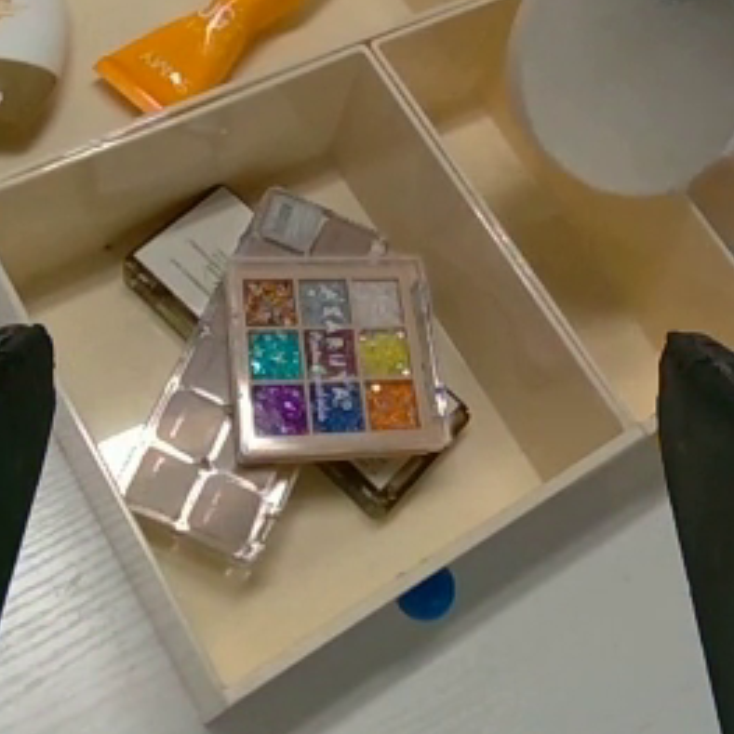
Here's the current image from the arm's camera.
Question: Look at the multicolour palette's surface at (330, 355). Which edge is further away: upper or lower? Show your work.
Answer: Normal (right, down, forward): x=0.25, y=-0.37, z=-0.89
Result: Upper

